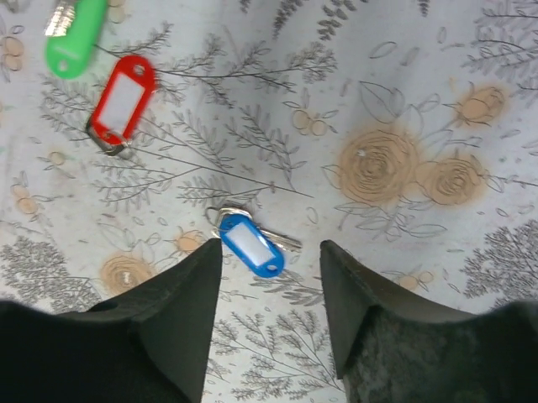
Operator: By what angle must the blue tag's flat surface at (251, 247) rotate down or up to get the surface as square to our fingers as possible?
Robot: turn it 27 degrees down
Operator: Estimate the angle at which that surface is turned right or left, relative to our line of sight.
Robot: 8 degrees left
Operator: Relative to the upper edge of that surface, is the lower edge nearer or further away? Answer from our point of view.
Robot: further away
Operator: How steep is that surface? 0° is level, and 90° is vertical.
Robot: 1 degree
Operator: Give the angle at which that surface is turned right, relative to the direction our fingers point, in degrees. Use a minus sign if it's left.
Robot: -4
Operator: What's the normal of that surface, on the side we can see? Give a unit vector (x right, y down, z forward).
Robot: [-0.07, 0.38, -0.92]
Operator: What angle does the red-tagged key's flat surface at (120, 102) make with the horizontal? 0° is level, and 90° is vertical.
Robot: 3 degrees
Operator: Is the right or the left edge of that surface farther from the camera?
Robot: left
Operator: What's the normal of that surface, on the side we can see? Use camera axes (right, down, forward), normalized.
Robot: [-0.11, 0.34, -0.94]
